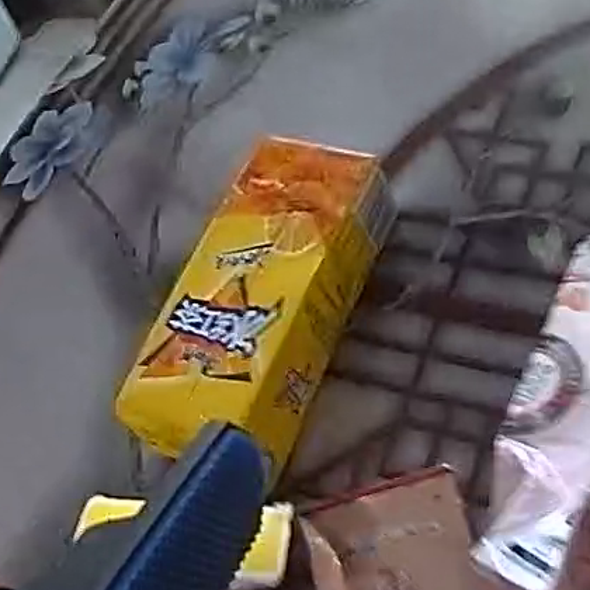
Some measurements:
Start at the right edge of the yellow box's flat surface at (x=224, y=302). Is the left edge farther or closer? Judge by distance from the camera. Farther
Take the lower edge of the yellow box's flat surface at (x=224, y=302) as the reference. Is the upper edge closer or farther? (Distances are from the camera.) Farther
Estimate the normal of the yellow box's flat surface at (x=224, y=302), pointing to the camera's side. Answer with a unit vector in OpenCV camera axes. x=-0.32, y=-0.53, z=-0.79
